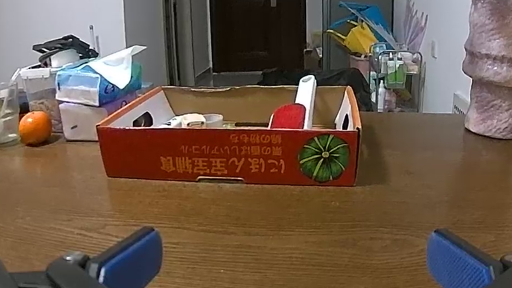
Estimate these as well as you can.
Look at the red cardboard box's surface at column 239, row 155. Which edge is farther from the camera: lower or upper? Lower.
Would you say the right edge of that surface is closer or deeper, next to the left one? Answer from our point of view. Closer.
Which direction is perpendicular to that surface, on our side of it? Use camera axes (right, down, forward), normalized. (-0.16, 0.40, -0.90)
